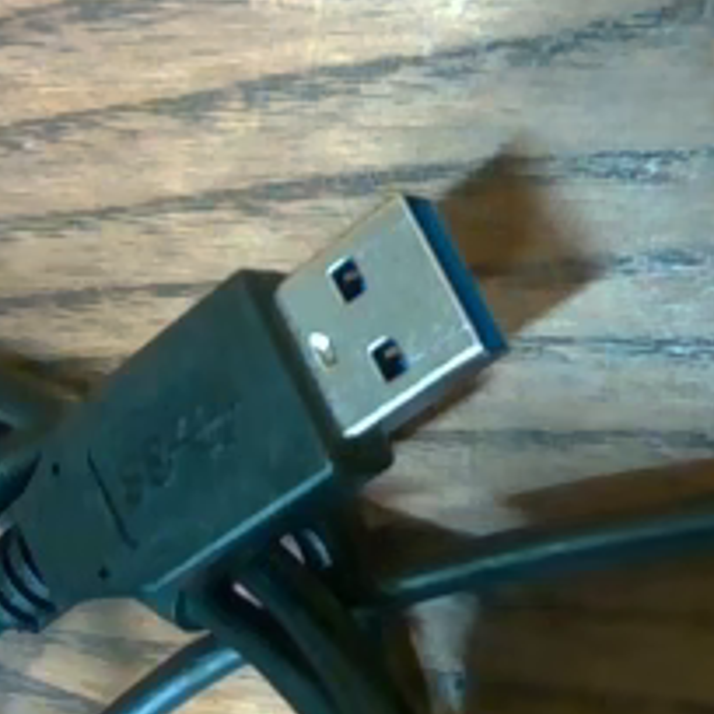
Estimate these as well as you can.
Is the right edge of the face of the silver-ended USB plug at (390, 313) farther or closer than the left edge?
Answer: closer
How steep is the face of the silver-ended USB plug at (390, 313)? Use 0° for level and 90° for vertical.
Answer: 16 degrees
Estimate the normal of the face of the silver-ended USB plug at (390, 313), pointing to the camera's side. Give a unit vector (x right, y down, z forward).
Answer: (-0.35, -0.05, -0.94)
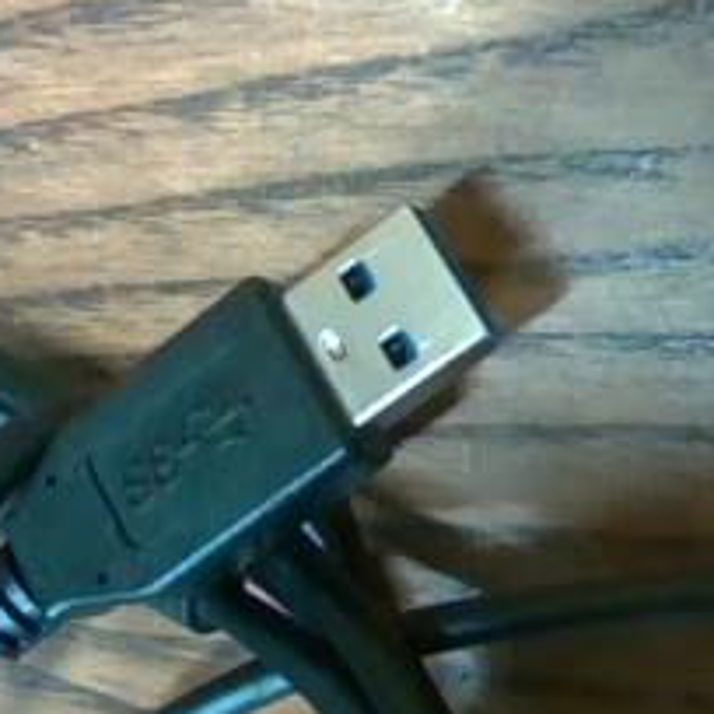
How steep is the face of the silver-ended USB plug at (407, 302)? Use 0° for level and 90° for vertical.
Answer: 24 degrees
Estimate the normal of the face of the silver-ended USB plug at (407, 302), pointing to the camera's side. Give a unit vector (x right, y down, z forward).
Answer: (-0.20, -0.08, -0.98)
